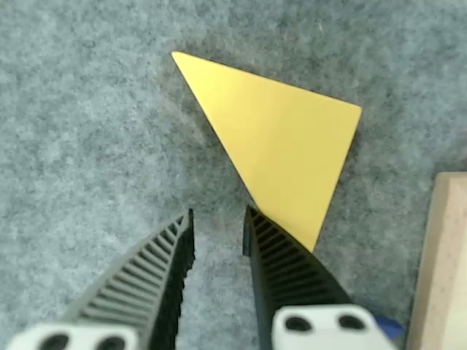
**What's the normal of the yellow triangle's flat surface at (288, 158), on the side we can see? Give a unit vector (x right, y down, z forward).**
[0.05, 0.17, -0.98]

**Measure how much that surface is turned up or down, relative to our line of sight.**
7 degrees down

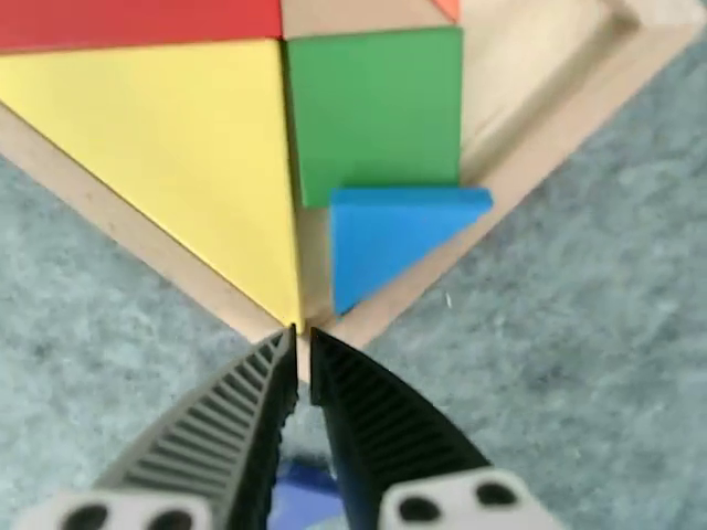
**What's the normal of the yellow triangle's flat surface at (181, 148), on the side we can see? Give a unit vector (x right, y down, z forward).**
[-0.03, 0.40, -0.92]

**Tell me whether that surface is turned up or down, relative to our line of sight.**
down

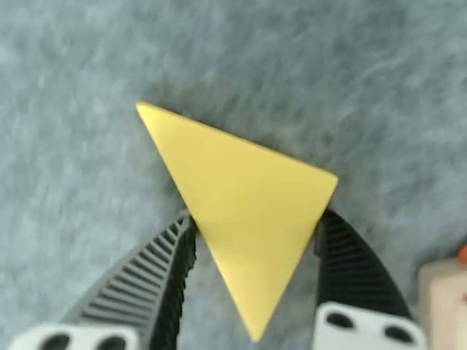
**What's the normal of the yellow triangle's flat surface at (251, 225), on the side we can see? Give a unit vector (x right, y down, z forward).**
[0.01, 0.27, -0.96]

